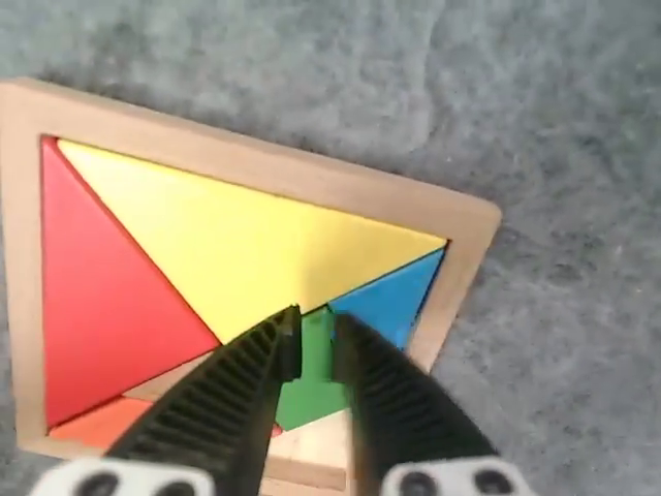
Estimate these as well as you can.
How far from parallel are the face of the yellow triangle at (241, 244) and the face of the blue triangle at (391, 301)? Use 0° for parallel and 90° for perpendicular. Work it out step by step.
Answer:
Normal (right, down, forward): [0.02, 0.44, -0.90]
Other normal: [0.04, 0.48, -0.88]
Result: 3°.
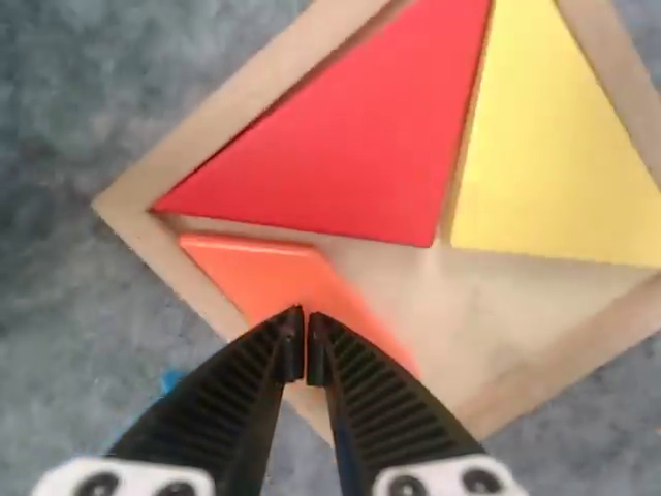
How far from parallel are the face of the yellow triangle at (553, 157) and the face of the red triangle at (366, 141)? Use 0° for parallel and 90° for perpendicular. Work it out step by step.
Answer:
Normal (right, down, forward): [0.06, 0.31, -0.95]
Other normal: [0.06, 0.33, -0.94]
Result: 1°.
